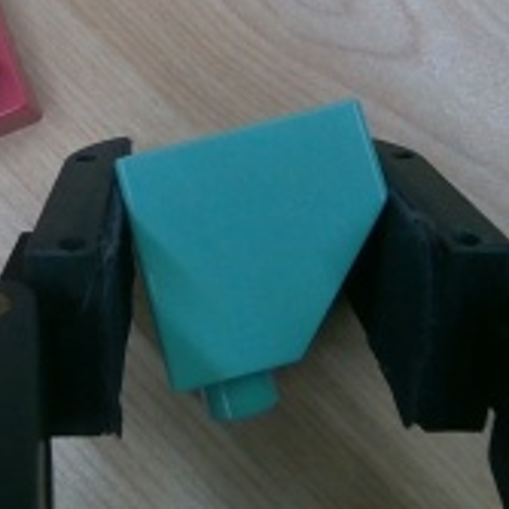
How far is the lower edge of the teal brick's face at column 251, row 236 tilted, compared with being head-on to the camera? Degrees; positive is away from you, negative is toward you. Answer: 0
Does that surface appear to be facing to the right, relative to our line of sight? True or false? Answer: True
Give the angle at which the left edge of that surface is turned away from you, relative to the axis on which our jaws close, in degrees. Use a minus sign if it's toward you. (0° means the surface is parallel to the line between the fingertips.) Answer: -2
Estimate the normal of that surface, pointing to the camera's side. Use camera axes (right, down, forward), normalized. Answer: [0.16, 0.03, -0.99]
